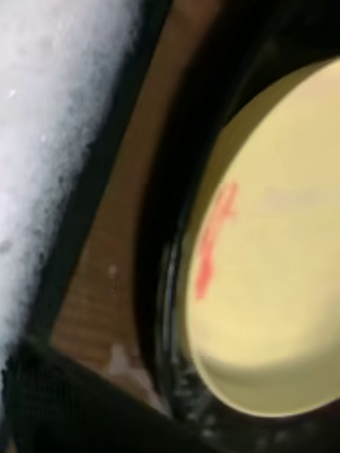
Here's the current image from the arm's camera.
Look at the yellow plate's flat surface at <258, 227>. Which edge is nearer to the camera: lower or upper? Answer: Upper
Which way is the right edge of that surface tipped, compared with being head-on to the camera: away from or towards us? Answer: Away
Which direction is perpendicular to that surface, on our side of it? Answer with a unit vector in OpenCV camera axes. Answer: (0.74, 0.35, -0.58)
